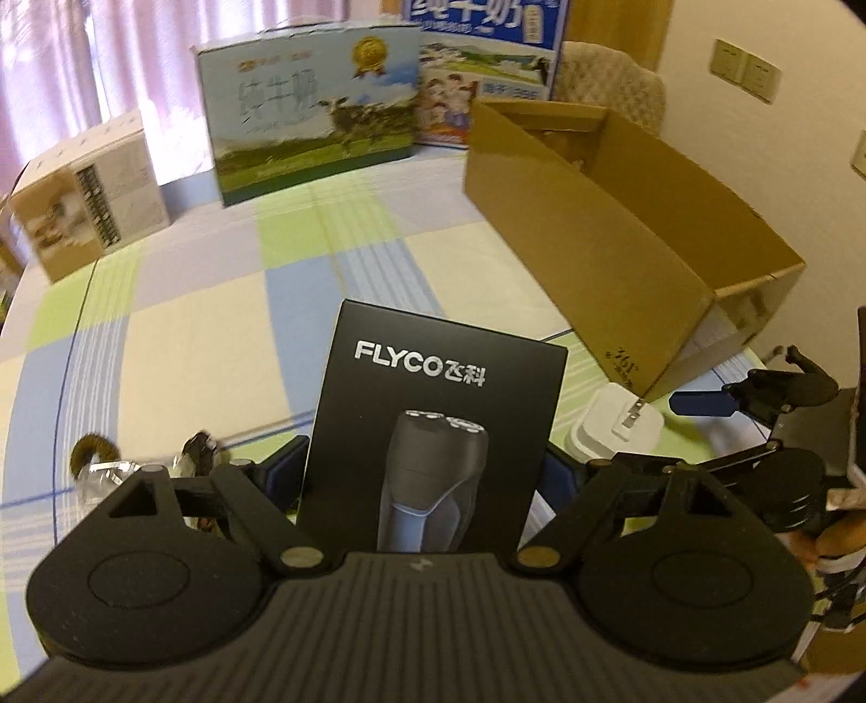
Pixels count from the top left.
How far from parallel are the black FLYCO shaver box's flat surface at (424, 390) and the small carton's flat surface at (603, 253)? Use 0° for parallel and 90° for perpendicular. 77°.
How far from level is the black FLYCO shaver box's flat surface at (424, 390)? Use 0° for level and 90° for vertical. 35°.
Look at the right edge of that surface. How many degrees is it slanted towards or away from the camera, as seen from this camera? 0°.
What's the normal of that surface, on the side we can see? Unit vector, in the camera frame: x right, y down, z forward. x=0.02, y=-0.05, z=-1.00
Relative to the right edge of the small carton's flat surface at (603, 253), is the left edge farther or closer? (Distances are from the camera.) Farther.
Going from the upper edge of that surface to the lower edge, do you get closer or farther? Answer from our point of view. Farther.
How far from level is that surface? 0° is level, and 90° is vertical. 87°.
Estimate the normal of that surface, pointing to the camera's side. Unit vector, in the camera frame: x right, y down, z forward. x=-0.93, y=0.27, z=-0.26
